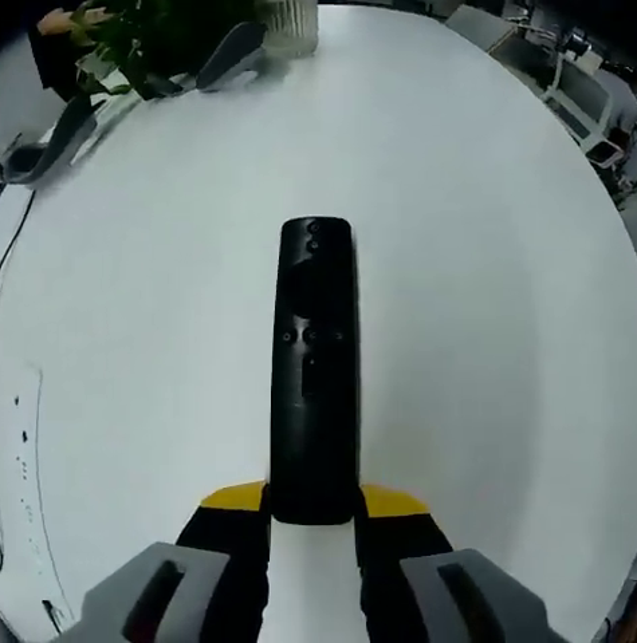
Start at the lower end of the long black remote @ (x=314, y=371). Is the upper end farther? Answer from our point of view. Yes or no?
Yes.
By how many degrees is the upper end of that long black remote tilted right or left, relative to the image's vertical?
Right by 2 deg.
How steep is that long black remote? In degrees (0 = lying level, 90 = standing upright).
1 deg.
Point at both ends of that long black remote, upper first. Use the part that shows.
(x=319, y=217) and (x=310, y=524)
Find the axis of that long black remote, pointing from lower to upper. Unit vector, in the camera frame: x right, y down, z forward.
[0.03, -0.96, 0.29]
